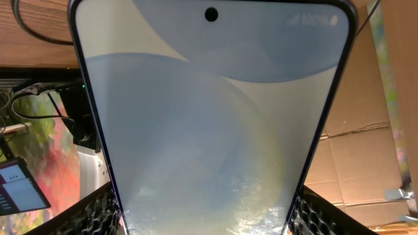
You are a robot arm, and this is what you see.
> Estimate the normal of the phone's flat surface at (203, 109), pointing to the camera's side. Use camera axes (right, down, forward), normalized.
x=-0.05, y=0.44, z=-0.90
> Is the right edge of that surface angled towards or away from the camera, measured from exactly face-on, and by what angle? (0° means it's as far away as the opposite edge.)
Towards by 4 degrees.
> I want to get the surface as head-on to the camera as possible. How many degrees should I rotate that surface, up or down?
Turn it up by 24 degrees.
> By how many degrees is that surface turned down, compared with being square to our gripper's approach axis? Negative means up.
0
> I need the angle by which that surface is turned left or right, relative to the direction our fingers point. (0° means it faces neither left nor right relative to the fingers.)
Left by 2 degrees.
